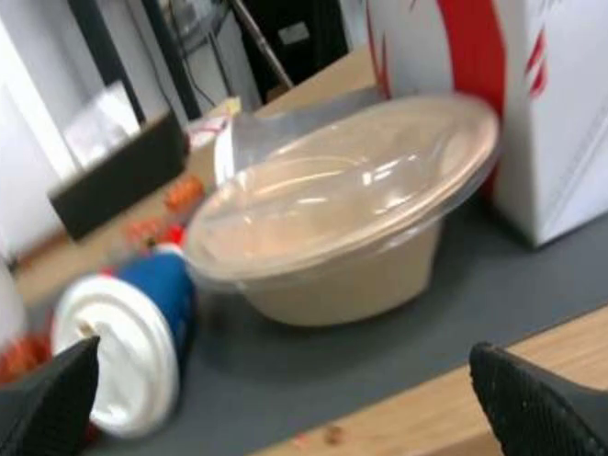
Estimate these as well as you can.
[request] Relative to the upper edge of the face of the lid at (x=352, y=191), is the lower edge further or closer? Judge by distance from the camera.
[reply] Closer
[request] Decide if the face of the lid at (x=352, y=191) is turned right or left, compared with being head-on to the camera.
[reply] Left
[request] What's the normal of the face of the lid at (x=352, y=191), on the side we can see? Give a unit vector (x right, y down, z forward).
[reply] [-0.37, -0.84, -0.40]
